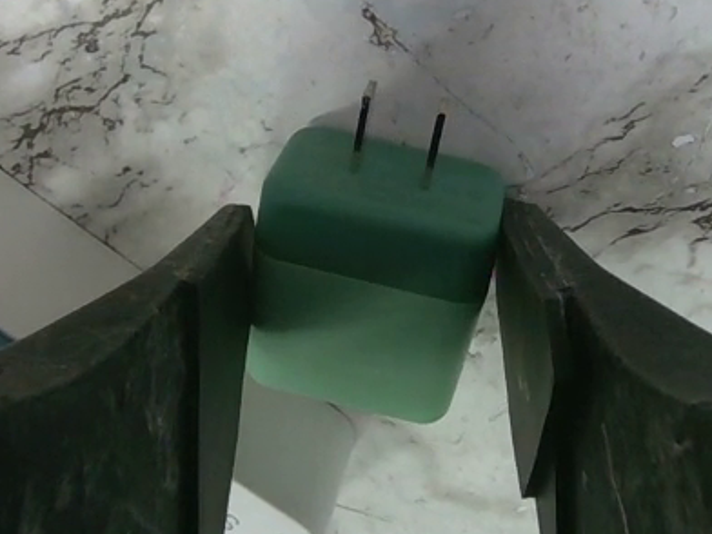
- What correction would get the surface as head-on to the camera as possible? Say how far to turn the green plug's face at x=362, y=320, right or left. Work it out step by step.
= Normal (right, down, forward): (-0.14, 0.61, -0.78)
Result: Turn it 10° right
